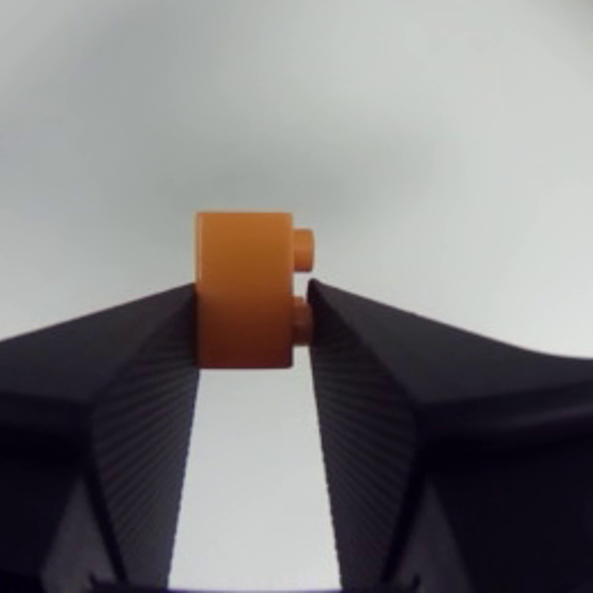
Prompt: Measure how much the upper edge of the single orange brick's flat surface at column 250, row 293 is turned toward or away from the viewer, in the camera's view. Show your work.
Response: Normal (right, down, forward): (0.09, 0.16, -0.98)
Result: 9° toward

